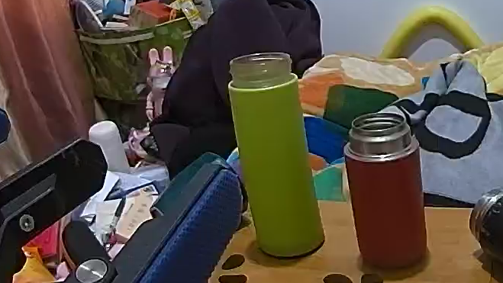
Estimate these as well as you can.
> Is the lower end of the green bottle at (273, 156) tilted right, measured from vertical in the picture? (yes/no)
Yes.
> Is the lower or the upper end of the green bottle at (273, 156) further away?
Lower.
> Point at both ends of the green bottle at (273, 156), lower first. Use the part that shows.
(293, 257) and (259, 53)
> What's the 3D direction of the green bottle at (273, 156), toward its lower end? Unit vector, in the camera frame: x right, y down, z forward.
[0.15, 0.93, 0.34]
